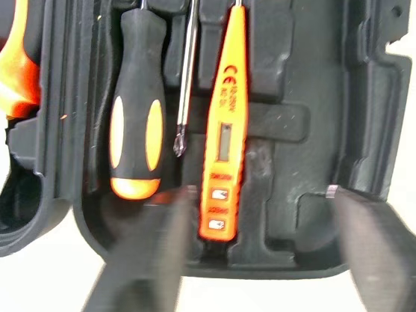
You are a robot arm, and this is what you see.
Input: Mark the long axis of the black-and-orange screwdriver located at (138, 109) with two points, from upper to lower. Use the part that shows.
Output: (145, 9) and (133, 200)
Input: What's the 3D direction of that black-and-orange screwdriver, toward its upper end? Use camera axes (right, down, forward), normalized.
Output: (0.06, -0.99, 0.11)
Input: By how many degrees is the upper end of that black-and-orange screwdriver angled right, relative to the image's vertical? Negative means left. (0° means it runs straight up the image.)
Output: 4
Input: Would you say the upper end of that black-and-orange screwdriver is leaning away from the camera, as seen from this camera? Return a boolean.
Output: True
